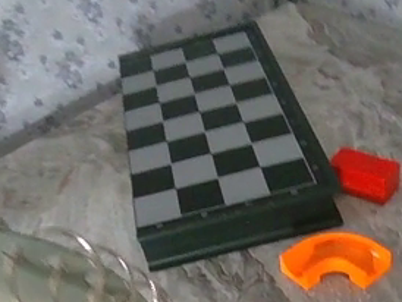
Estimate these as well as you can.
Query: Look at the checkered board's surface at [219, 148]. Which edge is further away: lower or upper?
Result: The upper edge.
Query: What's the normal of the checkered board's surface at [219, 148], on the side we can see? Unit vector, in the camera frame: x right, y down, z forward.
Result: x=-0.19, y=-0.81, z=-0.55
